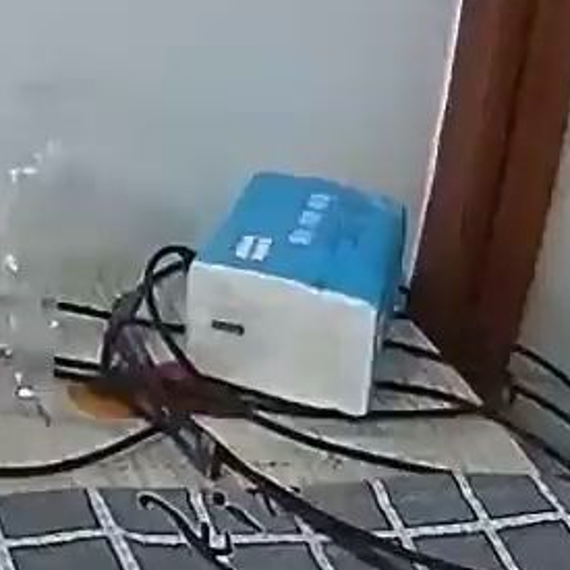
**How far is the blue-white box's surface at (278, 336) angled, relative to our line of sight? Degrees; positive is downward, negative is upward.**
20

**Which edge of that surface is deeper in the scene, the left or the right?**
left

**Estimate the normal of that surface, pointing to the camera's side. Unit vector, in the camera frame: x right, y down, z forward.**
[-0.18, 0.31, -0.94]

